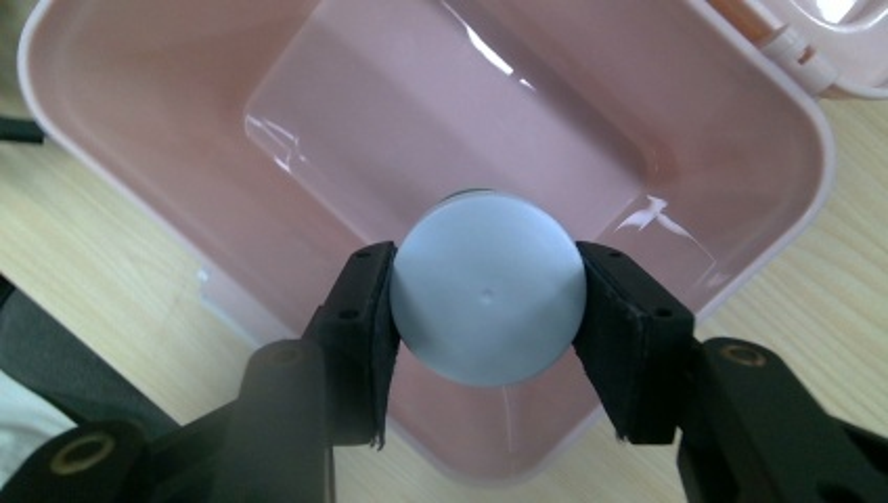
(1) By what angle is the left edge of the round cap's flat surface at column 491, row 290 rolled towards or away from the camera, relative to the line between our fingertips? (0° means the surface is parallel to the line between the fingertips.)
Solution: 2 degrees away from the camera
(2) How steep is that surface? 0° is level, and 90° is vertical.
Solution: 11 degrees
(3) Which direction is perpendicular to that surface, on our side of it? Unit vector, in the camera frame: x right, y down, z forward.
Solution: x=-0.03, y=0.00, z=-1.00
